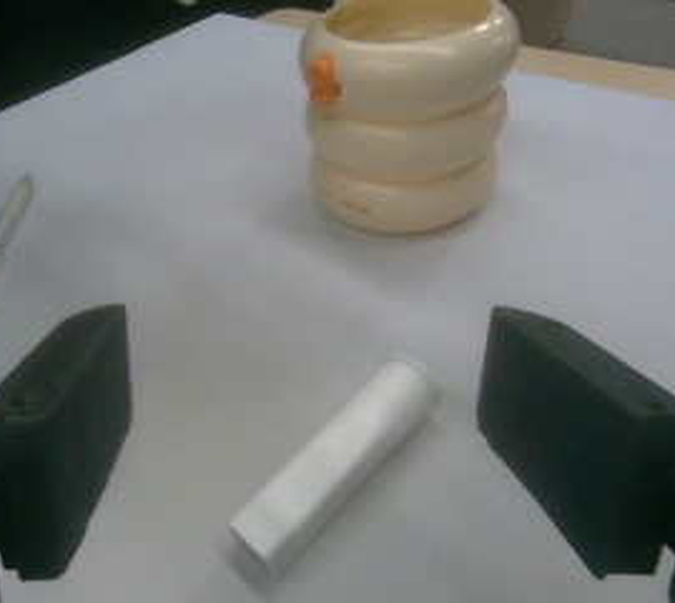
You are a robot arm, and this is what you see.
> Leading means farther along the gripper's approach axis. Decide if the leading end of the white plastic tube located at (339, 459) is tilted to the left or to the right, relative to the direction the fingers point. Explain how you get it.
Ends: upper (423, 369); lower (251, 553)
Axis, lower to upper (right, down, forward): (0.65, -0.58, 0.49)
Fingers: (-0.15, -0.29, 0.94)
Result: Right
